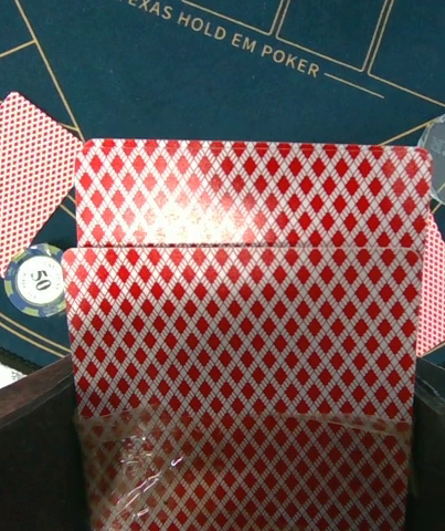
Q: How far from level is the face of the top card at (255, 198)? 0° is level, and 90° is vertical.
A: 10 degrees
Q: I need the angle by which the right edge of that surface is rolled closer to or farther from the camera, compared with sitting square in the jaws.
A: Closer by 3 degrees
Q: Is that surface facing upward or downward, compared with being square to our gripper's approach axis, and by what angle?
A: Up by 45 degrees
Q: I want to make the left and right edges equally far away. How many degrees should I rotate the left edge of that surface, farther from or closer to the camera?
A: Turn it closer to the camera by 2 degrees
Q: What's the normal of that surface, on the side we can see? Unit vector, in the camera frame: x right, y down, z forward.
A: [-0.11, 0.08, -0.99]
